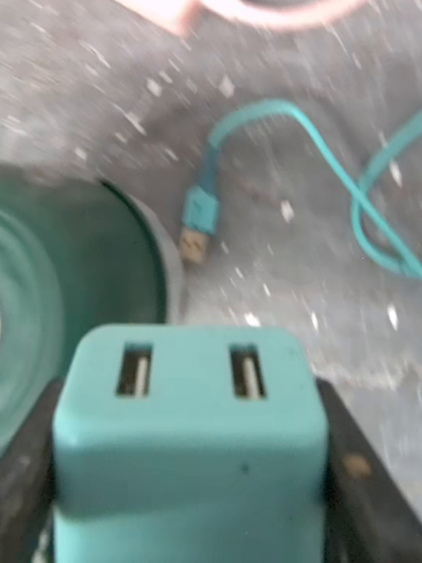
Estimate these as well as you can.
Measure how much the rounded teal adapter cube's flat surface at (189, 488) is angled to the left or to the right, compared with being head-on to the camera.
Right by 1 degree.
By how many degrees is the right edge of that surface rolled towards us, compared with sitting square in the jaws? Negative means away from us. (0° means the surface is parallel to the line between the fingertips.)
-2
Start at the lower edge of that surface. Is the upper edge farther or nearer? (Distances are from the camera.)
Nearer.
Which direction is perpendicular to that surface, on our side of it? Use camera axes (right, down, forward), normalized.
[0.05, 0.46, -0.89]
